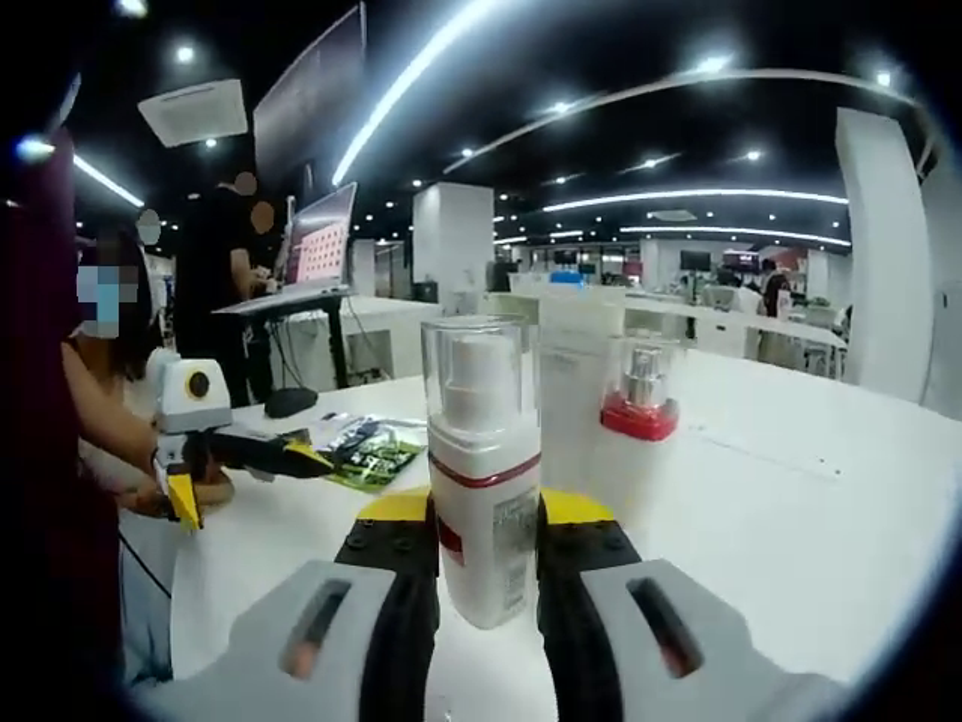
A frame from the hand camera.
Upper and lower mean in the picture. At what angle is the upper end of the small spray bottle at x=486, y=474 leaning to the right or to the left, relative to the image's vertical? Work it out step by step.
Ends: upper x=477, y=316; lower x=496, y=627
Result: left by 4 deg

